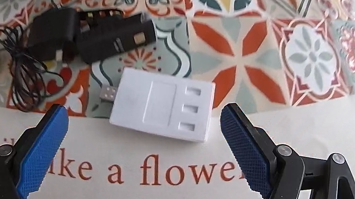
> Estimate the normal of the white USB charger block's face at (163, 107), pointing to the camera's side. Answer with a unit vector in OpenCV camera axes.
x=0.04, y=-0.23, z=-0.97
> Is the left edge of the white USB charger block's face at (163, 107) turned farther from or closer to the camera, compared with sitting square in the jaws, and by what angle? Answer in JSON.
{"direction": "farther", "degrees": 6}
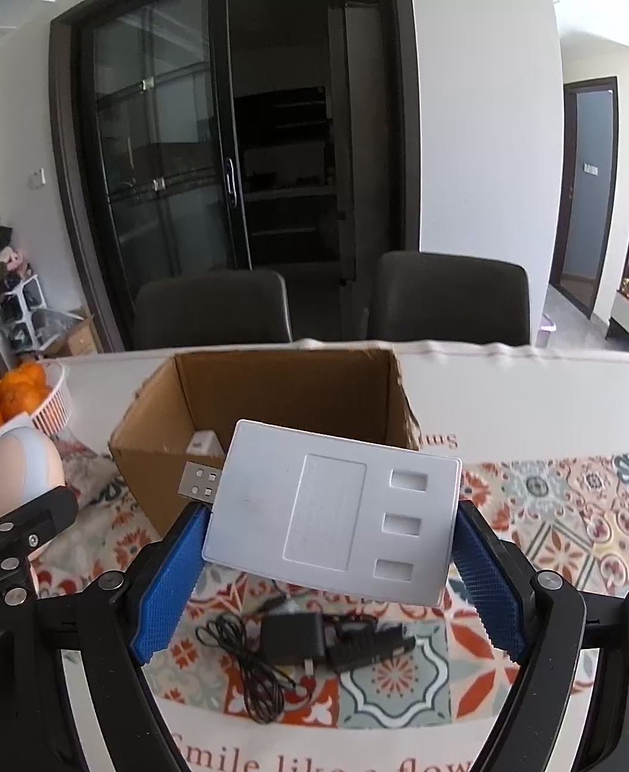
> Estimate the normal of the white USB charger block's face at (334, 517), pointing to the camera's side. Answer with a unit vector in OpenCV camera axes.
x=-0.07, y=-0.42, z=-0.90
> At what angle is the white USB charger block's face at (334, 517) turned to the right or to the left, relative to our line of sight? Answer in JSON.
{"direction": "left", "degrees": 1}
